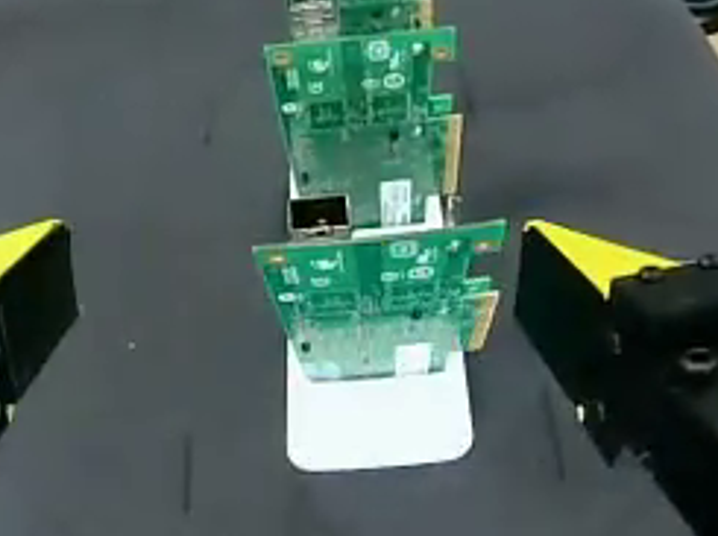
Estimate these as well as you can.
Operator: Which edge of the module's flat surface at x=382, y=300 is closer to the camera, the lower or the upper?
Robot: Upper
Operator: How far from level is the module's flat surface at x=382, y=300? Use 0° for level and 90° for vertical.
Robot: 89°
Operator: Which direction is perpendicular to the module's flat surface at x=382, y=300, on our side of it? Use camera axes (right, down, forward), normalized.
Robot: [0.06, 0.88, -0.48]
